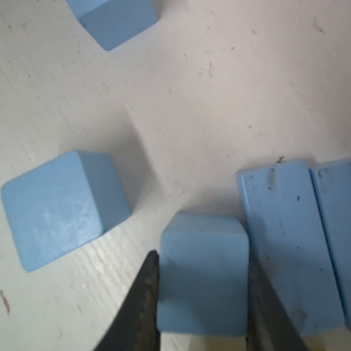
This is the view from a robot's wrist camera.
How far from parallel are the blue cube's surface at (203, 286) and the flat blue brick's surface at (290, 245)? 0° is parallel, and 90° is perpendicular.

8°

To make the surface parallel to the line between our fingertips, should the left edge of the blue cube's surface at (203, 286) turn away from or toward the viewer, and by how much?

Turn it toward the viewer by 2°

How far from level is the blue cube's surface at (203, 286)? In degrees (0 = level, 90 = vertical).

7°

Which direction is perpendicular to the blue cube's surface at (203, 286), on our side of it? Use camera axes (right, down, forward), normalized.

(-0.15, -0.06, -0.99)

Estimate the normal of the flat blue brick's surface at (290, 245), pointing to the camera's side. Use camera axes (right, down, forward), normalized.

(-0.09, 0.07, -0.99)

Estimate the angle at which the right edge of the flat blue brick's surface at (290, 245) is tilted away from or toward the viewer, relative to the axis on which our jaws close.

Away from the viewer by 2°

